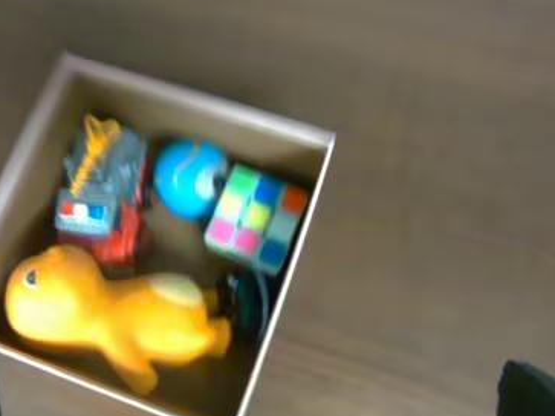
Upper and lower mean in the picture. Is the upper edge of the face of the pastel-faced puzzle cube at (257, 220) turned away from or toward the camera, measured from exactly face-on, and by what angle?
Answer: away by 16°
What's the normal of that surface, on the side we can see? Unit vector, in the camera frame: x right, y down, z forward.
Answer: [0.04, -0.29, -0.96]
